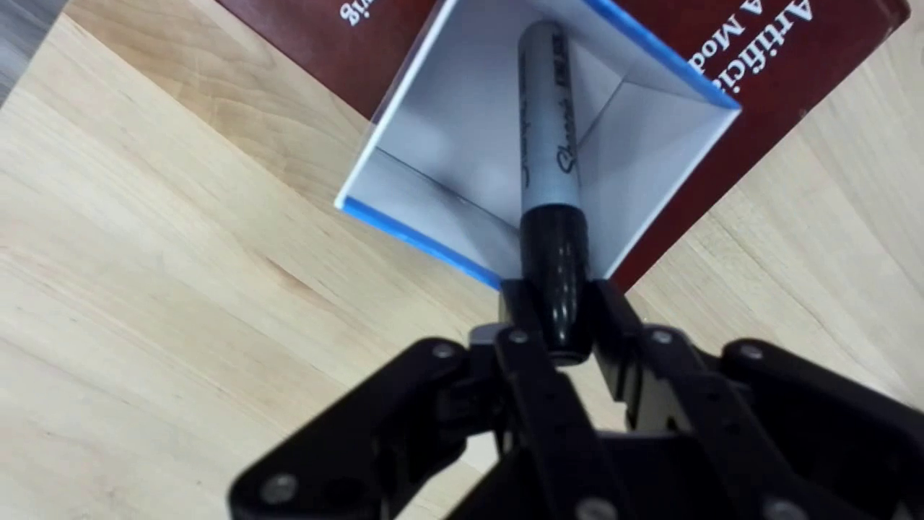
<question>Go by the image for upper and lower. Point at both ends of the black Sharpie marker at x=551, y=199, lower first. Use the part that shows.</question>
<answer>x=563, y=364 and x=538, y=22</answer>
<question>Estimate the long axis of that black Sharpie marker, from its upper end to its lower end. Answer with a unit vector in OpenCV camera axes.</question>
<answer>(-0.01, 0.90, -0.44)</answer>
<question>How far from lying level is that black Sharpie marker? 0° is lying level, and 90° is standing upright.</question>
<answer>49°</answer>
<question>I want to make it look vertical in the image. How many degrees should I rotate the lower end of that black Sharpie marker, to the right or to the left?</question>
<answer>turn it 4° to the left</answer>
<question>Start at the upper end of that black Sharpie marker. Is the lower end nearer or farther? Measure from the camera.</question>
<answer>nearer</answer>
